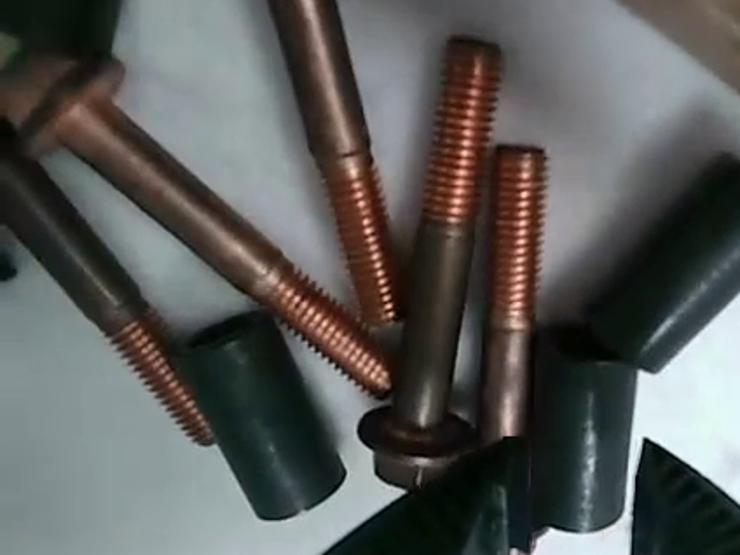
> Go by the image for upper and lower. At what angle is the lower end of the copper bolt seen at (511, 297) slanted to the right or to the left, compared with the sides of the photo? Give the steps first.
Ends: lower (501, 445); upper (521, 146)
Result: 4 deg left
